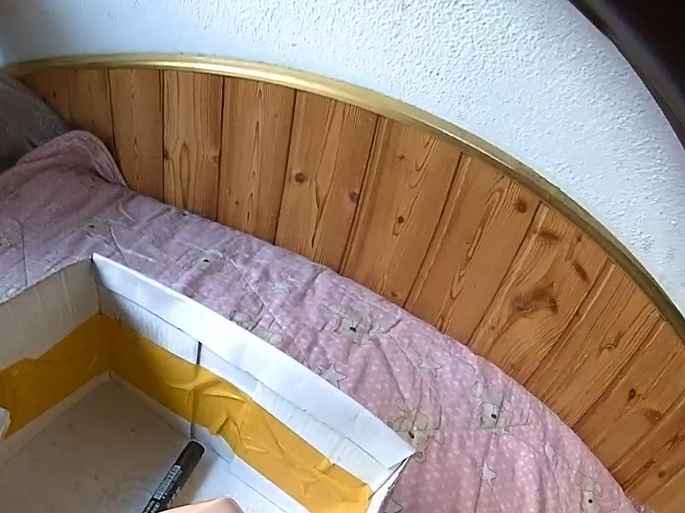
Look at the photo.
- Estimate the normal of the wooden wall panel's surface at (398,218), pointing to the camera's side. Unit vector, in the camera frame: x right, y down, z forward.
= x=-0.33, y=0.34, z=-0.88
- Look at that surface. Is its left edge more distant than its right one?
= yes
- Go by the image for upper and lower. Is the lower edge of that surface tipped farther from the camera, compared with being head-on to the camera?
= yes
